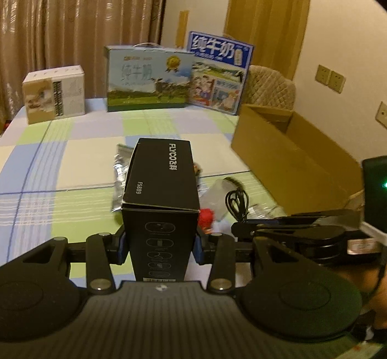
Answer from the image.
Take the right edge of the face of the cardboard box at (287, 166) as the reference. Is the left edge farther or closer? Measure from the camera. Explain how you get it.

Normal (right, down, forward): x=-0.91, y=0.13, z=-0.39
Result: Farther.

